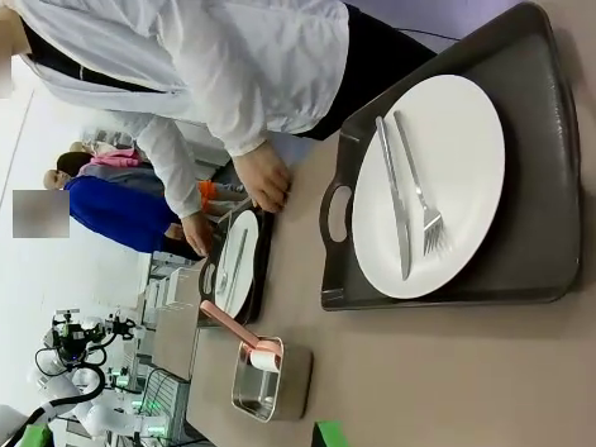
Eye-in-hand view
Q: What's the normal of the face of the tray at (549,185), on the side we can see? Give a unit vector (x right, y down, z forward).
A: x=-0.85, y=-0.25, z=-0.46
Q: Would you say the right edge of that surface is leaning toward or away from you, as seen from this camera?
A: Toward me.
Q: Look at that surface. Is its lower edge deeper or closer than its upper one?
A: Closer.
